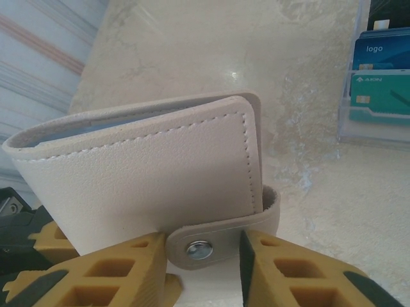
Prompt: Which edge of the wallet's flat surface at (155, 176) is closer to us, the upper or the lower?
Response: Upper.

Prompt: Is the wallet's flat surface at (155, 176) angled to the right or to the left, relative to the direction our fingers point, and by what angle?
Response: 6 degrees right.

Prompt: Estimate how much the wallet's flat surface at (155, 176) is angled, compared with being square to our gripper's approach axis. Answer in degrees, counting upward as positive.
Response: -5

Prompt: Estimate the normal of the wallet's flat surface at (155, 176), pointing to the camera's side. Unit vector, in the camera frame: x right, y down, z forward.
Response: x=0.10, y=0.53, z=-0.84

